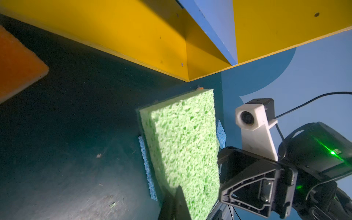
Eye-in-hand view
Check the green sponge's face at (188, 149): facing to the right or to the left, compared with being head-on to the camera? Right
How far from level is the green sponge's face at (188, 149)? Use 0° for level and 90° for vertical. 13°
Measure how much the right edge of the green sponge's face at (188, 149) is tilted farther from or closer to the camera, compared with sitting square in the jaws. Farther by 40°
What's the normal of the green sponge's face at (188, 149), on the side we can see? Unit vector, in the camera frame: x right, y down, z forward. x=0.67, y=0.02, z=-0.74
